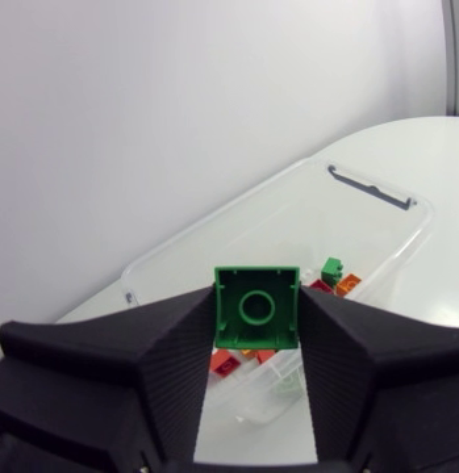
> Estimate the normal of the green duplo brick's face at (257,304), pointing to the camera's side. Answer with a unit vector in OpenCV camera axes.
[-0.11, -0.01, -0.99]
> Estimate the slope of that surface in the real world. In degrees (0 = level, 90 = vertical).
49°.
